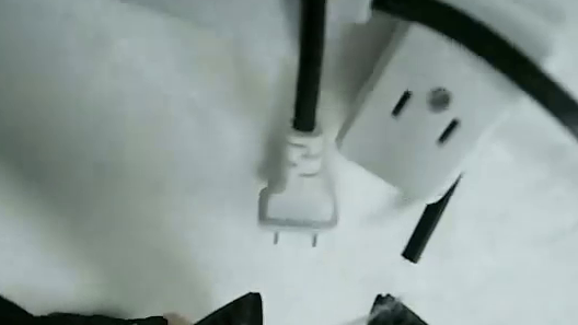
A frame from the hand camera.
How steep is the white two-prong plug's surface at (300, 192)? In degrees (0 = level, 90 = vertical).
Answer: 4°
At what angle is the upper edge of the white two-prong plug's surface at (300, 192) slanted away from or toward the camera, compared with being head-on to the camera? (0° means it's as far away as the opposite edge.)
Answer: toward the camera by 30°
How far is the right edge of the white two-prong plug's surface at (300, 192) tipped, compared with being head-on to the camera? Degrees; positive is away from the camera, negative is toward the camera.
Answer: -6
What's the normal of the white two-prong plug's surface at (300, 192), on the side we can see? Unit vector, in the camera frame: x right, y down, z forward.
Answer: [-0.11, 0.44, -0.89]
